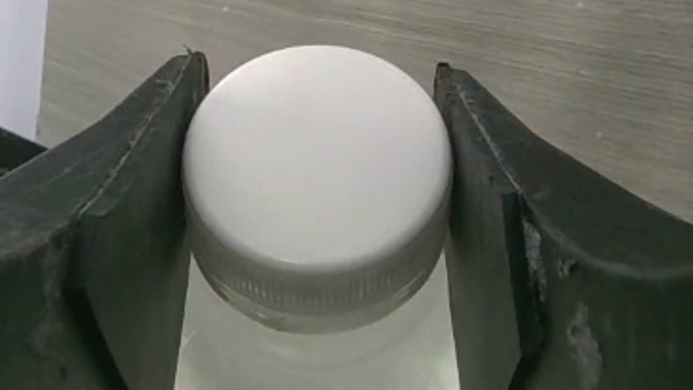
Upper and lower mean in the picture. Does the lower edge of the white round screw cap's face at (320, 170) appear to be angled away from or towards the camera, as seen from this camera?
towards
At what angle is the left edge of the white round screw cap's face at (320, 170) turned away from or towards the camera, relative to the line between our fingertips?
2 degrees away
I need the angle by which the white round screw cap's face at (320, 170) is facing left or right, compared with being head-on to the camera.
2 degrees left
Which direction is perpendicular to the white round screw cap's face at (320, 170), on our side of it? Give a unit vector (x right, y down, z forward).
(-0.01, -0.46, -0.89)
